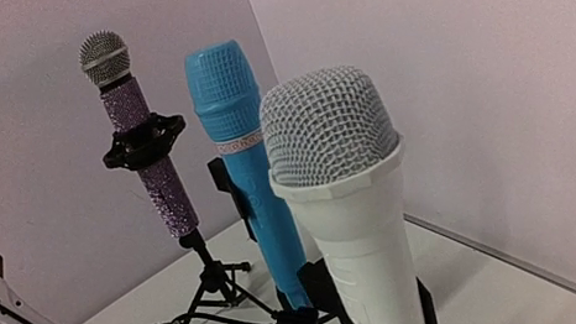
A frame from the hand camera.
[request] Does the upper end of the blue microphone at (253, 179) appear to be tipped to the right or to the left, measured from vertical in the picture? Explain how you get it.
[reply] Ends: upper (205, 48); lower (304, 308)
Result: Left.
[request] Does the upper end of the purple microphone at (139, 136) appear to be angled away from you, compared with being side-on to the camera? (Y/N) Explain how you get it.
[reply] Ends: upper (94, 34); lower (190, 235)
Axis, lower to upper (right, down, forward): (-0.31, -0.86, -0.40)
Result: N
